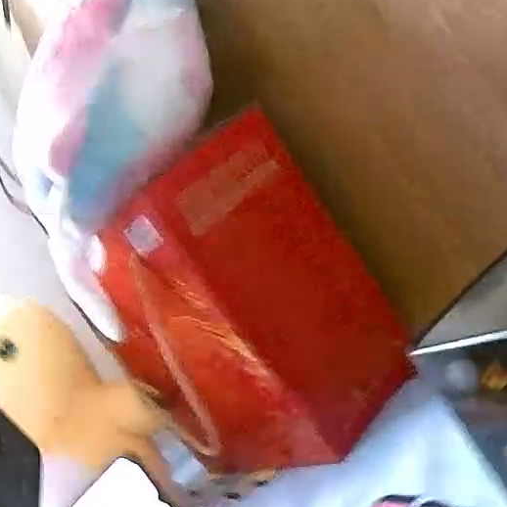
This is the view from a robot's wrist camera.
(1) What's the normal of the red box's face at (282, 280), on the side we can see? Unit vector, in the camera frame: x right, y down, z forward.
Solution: (0.42, -0.24, -0.88)
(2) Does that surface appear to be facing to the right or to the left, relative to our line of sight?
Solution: right
